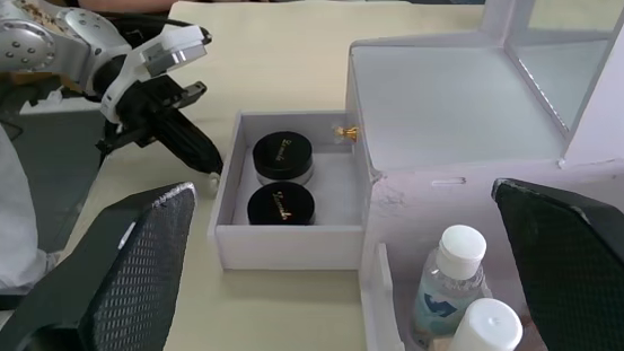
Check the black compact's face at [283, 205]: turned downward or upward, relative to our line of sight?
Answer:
Upward.
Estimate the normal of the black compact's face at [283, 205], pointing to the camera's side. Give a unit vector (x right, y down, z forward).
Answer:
(-0.05, -0.64, -0.77)
